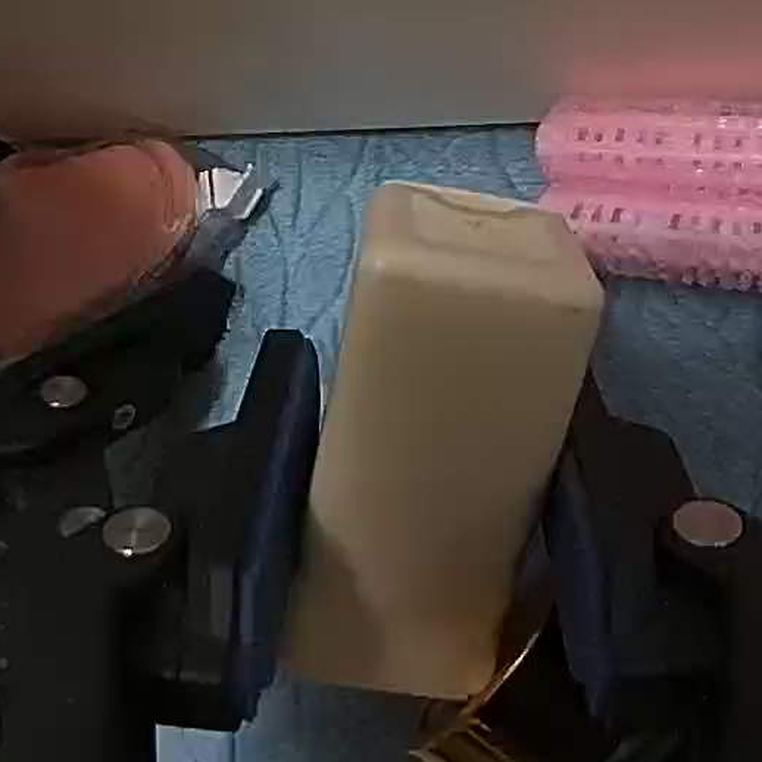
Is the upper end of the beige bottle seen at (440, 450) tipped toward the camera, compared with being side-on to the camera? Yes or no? yes
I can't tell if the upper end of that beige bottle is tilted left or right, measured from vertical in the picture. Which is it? right
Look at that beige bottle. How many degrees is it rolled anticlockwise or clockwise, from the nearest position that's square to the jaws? clockwise by 10°
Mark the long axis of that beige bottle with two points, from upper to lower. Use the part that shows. (490, 195) and (385, 701)
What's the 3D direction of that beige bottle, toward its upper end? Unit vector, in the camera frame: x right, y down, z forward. (0.16, -0.91, -0.38)
